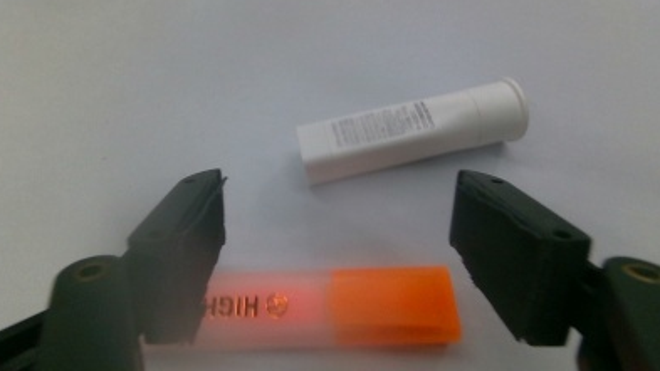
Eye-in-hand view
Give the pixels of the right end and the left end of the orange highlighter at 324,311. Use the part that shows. 455,304 and 195,317
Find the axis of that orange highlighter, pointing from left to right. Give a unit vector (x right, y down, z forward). (1.00, -0.08, -0.04)
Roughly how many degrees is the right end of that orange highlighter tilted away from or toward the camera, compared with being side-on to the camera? 5 degrees toward
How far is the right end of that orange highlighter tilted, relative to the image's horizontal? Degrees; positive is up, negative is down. 3
